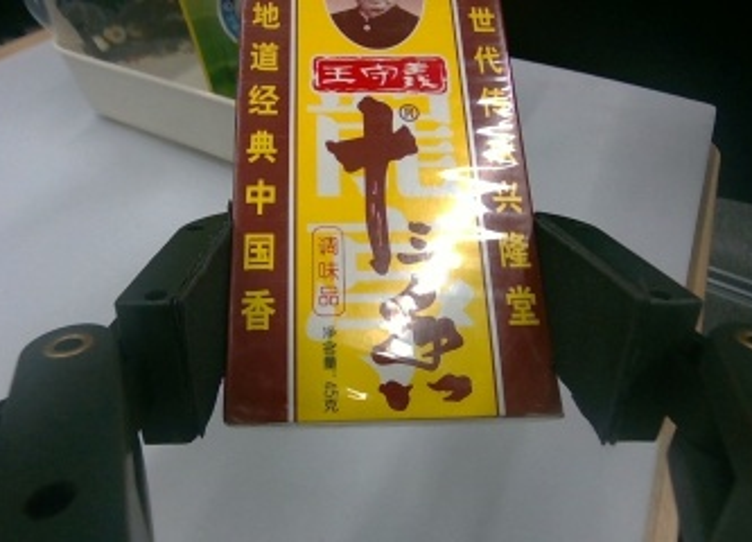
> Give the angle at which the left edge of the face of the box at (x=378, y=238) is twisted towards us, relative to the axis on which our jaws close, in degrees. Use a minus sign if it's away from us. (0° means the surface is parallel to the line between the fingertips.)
4
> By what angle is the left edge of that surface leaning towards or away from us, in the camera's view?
Towards by 7°
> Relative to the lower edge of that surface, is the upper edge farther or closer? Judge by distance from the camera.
Farther
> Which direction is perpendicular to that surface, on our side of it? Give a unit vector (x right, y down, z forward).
x=0.11, y=-0.28, z=-0.95
